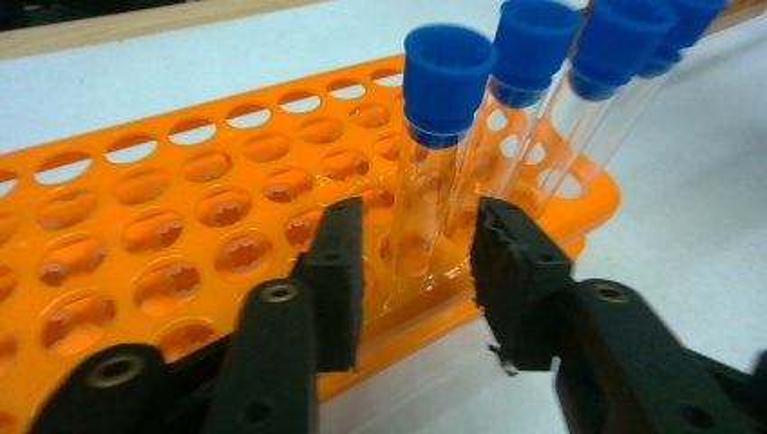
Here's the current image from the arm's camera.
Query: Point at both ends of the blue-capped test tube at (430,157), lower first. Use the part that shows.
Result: (405,276) and (457,26)
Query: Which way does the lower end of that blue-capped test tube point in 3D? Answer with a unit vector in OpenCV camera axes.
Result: [-0.04, 0.56, 0.82]
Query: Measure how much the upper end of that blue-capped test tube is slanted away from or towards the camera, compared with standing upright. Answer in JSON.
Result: {"direction": "towards", "degrees": 5}
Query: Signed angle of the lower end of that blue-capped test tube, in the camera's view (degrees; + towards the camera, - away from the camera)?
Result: -52
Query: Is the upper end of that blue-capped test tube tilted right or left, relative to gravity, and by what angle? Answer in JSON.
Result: {"direction": "right", "degrees": 1}
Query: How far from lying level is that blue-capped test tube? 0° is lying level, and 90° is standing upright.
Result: 85 degrees
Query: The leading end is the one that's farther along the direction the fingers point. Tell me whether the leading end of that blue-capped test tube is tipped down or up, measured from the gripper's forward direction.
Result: down
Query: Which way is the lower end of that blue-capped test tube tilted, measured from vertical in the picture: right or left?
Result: left
